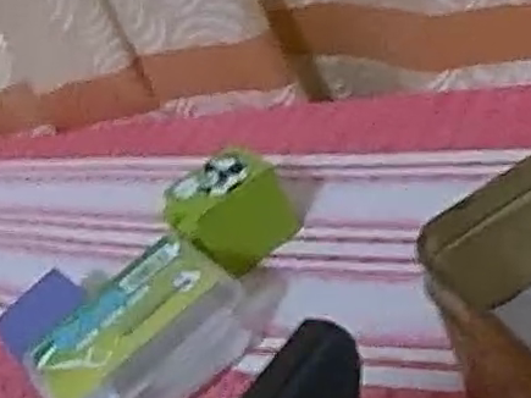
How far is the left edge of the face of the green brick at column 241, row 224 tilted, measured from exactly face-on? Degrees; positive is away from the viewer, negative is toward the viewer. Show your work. Normal (right, down, forward): (0.44, 0.27, -0.85)
Result: -26
